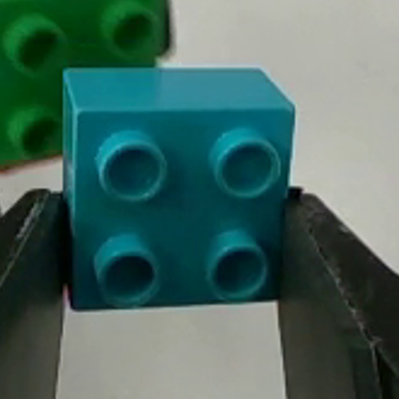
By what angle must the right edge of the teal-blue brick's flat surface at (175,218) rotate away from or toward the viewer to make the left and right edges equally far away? turn it toward the viewer by 5°
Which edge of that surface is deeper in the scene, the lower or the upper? lower
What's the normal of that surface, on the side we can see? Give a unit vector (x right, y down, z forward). x=0.11, y=0.35, z=-0.93
